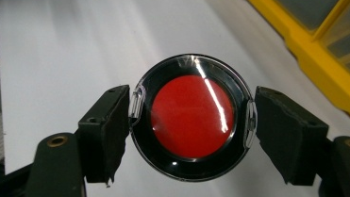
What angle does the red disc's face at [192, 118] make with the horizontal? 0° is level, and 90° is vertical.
21 degrees
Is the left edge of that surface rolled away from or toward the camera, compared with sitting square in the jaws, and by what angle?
5 degrees away
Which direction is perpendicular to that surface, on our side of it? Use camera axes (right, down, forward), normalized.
[-0.07, -0.03, -1.00]
